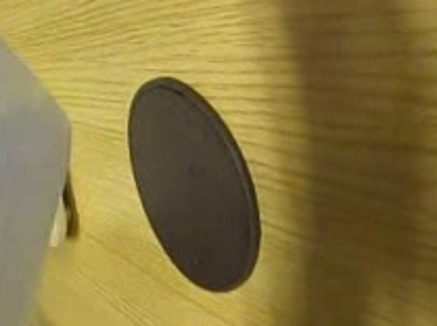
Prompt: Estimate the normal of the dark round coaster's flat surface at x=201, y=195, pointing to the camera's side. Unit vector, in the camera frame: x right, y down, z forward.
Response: x=-0.78, y=0.29, z=-0.55

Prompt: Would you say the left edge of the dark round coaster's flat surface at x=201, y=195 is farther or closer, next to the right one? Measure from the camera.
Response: Farther

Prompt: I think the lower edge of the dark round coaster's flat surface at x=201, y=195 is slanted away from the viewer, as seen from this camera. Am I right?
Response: Yes

